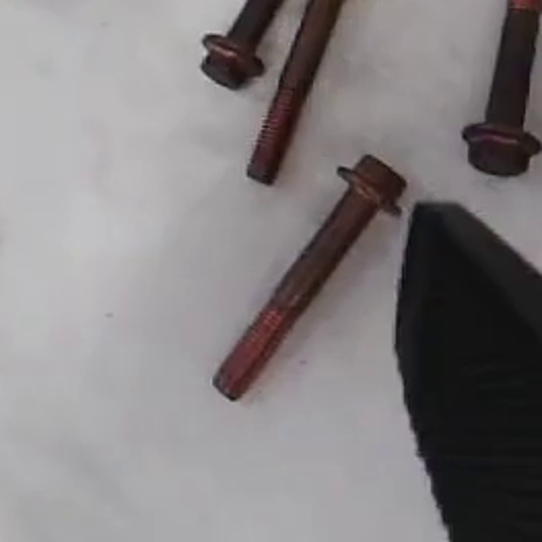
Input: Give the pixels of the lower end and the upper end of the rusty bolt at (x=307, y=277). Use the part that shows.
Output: (x=223, y=395) and (x=387, y=165)
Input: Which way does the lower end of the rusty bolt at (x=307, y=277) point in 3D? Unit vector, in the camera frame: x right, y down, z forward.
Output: [-0.60, 0.80, 0.01]
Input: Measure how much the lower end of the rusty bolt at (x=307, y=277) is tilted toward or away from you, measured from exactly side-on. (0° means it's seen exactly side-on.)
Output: 0°.
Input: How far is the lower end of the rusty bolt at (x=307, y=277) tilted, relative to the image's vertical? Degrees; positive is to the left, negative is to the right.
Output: 35
